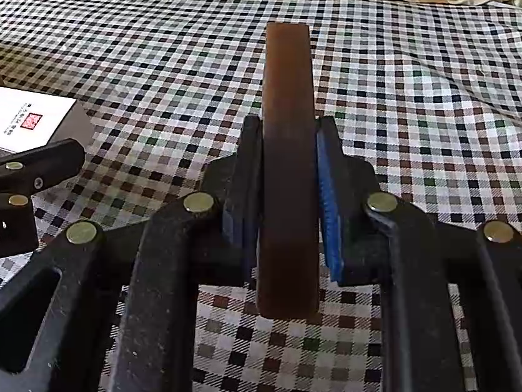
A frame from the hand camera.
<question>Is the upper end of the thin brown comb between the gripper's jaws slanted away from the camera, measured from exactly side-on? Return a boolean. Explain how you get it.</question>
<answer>Ends: upper (x=289, y=22); lower (x=288, y=319)
Axis, lower to upper (right, down, forward): x=0.04, y=-0.95, z=0.30
Result: True</answer>
